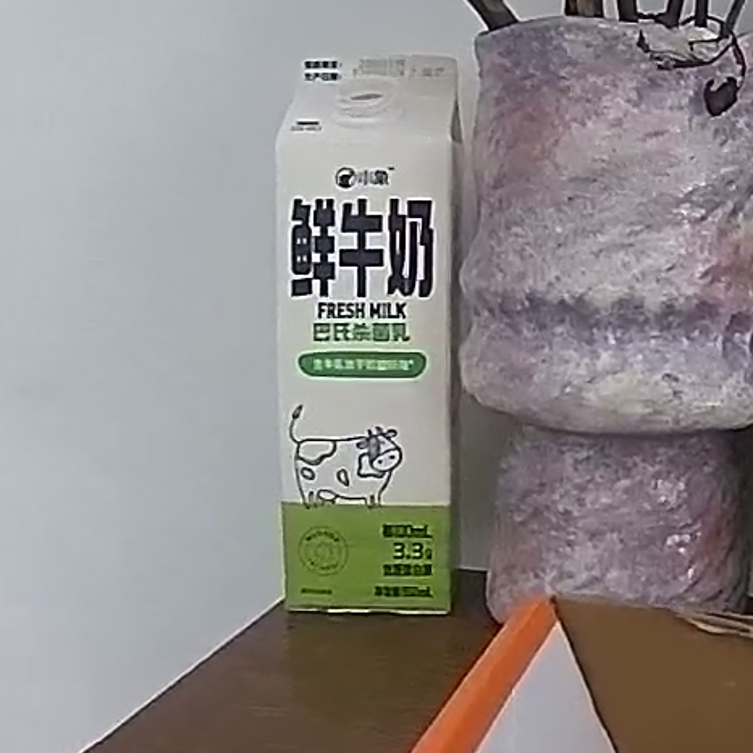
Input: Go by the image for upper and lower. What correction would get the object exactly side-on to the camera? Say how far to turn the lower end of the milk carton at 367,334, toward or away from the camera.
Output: turn it 7° toward the camera
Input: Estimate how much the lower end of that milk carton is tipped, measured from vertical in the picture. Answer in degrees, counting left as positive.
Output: -1
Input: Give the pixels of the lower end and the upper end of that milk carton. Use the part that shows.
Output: 374,612 and 367,57
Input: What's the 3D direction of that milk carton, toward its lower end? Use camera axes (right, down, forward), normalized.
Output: x=0.02, y=0.99, z=0.15
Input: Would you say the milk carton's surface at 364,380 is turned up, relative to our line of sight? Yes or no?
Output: no
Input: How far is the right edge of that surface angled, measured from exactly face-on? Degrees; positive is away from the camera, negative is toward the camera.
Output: -9
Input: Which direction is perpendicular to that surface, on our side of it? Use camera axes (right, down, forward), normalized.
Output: x=-0.14, y=0.15, z=-0.98
